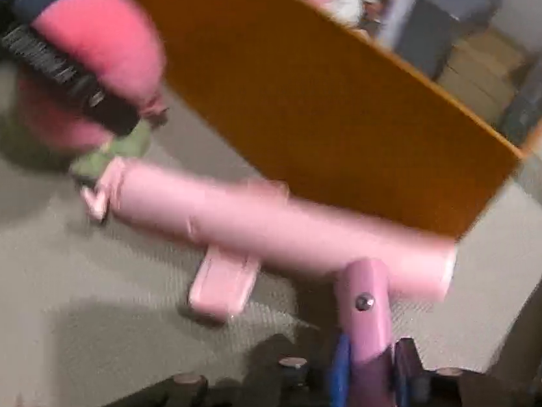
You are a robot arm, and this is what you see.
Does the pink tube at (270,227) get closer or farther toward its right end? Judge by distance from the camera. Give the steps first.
Ends: right (453,269); left (90,182)
Axis, left to right (right, down, forward): (0.95, 0.22, -0.21)
Result: closer
